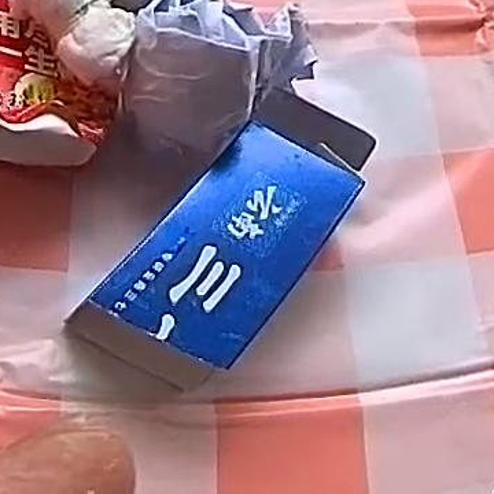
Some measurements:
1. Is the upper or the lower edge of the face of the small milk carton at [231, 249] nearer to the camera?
the lower edge
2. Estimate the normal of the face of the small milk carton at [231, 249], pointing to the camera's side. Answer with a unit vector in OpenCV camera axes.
[0.17, -0.39, -0.90]
